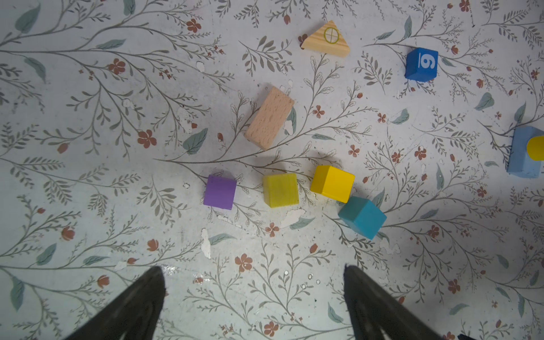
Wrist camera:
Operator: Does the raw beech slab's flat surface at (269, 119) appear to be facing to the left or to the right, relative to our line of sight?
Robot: Right
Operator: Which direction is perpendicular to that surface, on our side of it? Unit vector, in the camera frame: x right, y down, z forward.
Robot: [0.22, 0.00, -0.97]
